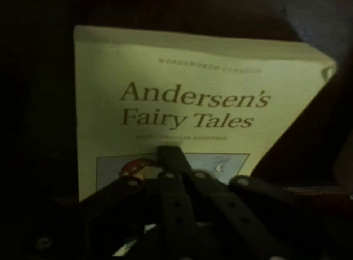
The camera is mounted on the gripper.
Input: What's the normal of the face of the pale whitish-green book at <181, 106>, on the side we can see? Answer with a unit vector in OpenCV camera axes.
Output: (0.19, 0.68, -0.71)
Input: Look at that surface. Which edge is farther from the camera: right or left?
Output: Right
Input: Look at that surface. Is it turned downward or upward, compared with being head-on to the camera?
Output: Down
